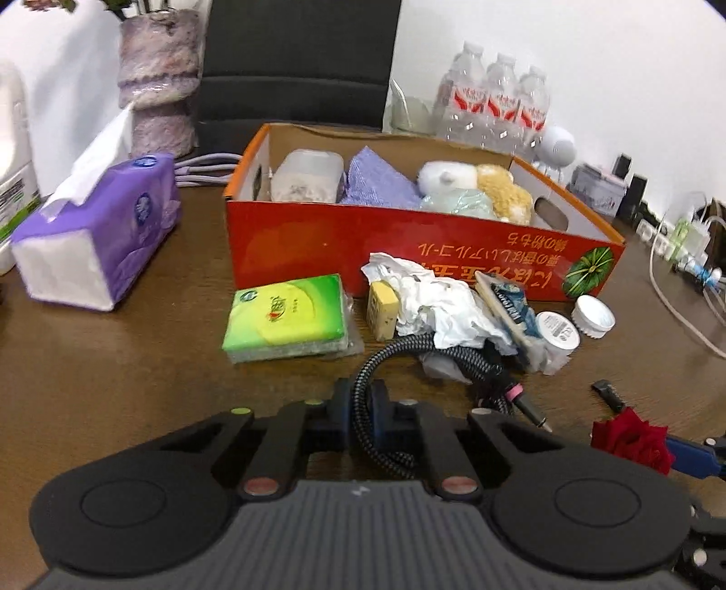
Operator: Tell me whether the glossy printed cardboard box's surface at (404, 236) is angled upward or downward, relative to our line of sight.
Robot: down
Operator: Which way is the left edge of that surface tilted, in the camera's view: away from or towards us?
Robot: towards
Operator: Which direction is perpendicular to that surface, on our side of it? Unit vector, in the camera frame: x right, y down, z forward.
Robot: x=0.15, y=0.67, z=-0.73
